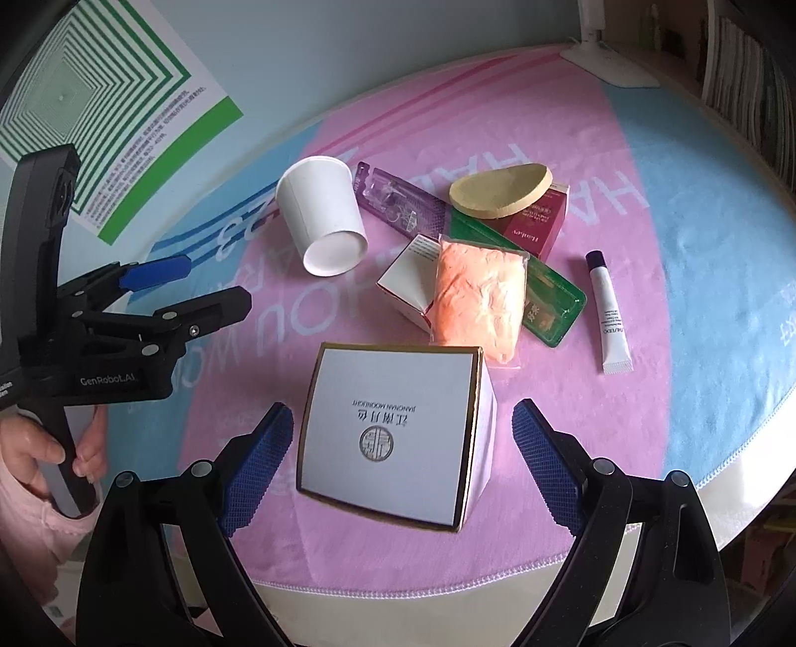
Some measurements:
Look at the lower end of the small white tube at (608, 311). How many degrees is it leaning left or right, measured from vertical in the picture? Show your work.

Ends: lower (618, 373); upper (593, 250)
Result: Right by 12°

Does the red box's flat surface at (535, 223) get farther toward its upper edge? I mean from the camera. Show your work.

Normal (right, down, forward): [-0.38, -0.36, -0.85]
Result: Yes

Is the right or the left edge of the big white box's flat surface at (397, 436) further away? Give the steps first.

Normal (right, down, forward): [-0.34, -0.37, -0.87]
Result: The left edge

